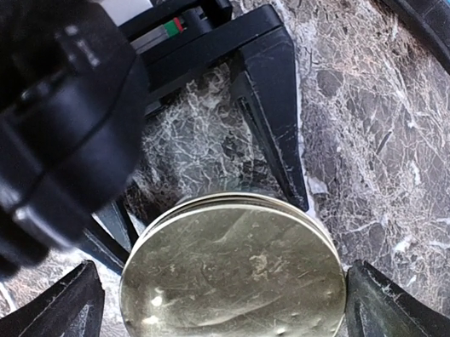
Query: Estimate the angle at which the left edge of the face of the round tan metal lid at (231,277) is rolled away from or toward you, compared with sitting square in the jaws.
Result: away by 1 degree
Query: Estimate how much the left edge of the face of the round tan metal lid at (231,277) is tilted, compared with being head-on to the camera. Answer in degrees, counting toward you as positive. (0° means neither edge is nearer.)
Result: 0
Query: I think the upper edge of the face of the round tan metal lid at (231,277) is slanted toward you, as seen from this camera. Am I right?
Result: yes
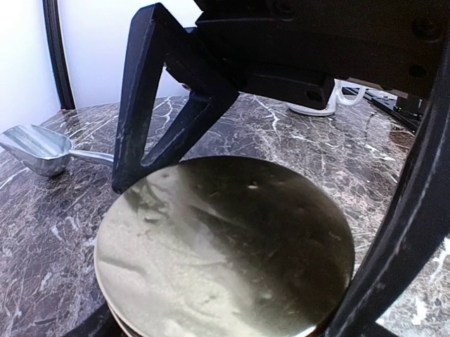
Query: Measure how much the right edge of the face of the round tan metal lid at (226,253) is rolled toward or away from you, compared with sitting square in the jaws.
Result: 0 degrees
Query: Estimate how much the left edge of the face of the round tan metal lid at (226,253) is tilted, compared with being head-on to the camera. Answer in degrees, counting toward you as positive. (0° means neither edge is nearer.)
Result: 0
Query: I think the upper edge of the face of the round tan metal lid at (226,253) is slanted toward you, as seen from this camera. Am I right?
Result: no
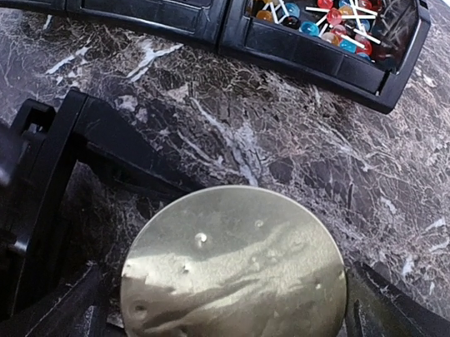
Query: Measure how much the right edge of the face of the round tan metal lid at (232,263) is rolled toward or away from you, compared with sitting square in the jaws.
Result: away by 2 degrees
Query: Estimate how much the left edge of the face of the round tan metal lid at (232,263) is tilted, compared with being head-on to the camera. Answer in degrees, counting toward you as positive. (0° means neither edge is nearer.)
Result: 3
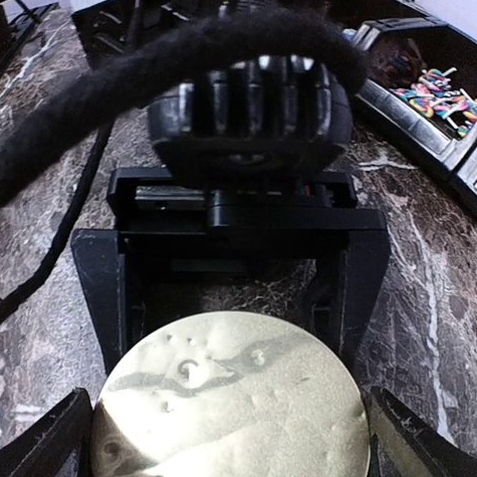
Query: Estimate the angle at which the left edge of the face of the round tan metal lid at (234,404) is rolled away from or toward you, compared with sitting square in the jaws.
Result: toward by 1 degree
